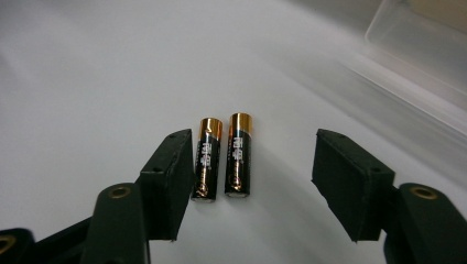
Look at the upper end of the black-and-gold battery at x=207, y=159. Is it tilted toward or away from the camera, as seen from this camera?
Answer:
Away from the camera.
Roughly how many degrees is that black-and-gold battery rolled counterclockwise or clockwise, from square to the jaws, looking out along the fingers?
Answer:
Clockwise by 3°.
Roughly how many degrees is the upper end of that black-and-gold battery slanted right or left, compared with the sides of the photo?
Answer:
Right by 5°.
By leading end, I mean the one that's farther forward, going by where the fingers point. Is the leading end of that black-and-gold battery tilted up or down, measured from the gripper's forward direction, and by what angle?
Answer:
Up by 46°.
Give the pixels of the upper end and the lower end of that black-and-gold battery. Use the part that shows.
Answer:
x=211, y=118 and x=204, y=201
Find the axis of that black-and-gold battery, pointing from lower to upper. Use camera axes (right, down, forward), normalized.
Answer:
x=0.04, y=-0.90, z=0.44
